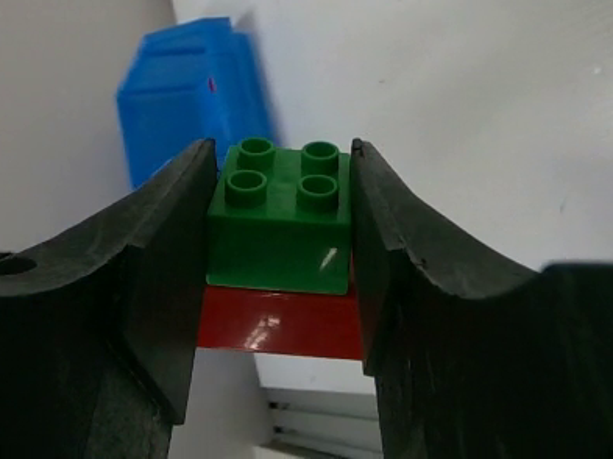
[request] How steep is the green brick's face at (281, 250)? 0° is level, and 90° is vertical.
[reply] 57°
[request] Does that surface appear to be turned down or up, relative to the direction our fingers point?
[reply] up
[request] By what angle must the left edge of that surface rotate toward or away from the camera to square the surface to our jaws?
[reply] turn it 3° toward the camera
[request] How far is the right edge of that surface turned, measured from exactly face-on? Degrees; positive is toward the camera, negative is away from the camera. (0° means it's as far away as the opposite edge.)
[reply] 6
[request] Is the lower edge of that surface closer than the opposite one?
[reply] no
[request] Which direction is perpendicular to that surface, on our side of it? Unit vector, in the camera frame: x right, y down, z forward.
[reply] [-0.05, 0.52, -0.85]
